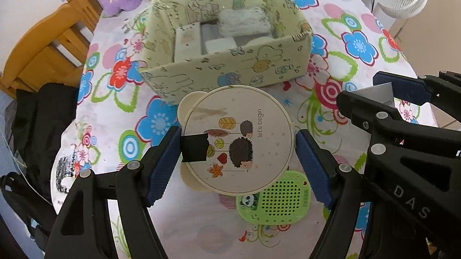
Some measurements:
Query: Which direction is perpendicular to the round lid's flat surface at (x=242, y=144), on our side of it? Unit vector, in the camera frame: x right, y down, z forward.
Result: (-0.04, -0.05, -1.00)
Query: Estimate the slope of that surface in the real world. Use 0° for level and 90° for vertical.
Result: 11 degrees
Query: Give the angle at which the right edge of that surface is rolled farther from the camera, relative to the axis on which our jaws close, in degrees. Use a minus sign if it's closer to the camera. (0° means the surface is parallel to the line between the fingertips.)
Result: -1
